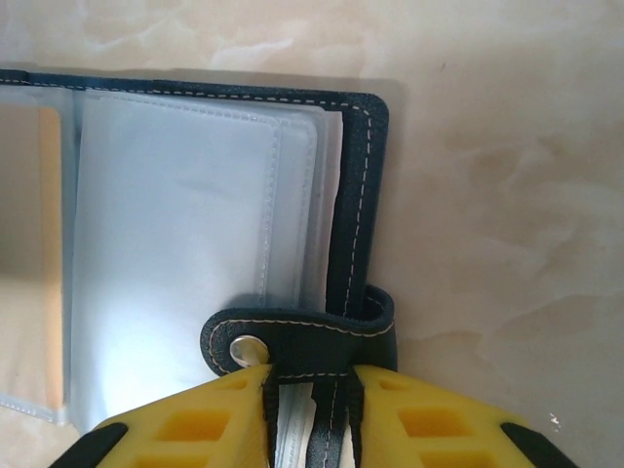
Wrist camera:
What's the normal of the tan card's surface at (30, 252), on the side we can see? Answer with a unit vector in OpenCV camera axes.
x=-0.28, y=0.16, z=-0.95
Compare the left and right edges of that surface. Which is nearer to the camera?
the right edge
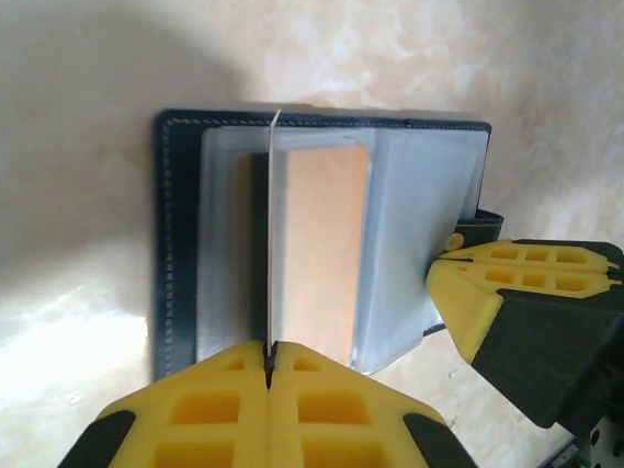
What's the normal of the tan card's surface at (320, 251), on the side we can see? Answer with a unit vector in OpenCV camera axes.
x=0.66, y=0.24, z=-0.71
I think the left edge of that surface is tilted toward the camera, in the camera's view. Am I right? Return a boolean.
true
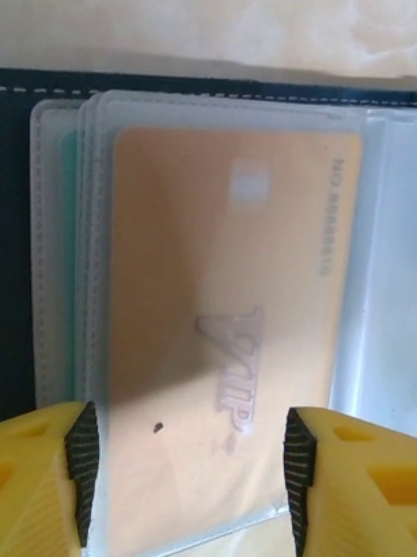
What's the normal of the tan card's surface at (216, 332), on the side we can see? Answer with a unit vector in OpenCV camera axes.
x=0.49, y=0.29, z=-0.82
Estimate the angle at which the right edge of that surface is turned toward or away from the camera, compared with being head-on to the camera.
32 deg away from the camera
